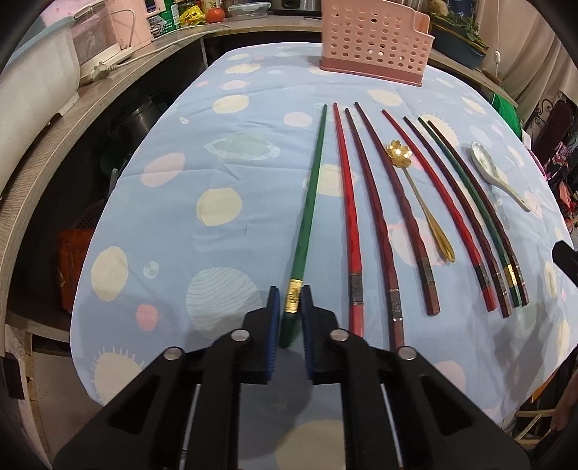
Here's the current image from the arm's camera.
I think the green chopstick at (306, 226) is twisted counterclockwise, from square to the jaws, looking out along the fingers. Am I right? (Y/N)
N
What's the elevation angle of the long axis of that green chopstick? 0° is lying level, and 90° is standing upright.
1 deg
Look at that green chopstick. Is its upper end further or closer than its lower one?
Further
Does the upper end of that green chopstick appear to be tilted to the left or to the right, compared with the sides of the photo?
To the right
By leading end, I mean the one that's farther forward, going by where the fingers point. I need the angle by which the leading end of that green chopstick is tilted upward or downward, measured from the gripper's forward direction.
Upward by 47 deg
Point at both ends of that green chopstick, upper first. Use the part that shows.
(325, 104) and (283, 347)
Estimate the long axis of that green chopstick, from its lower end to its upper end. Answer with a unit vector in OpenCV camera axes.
(0.18, -0.87, 0.46)
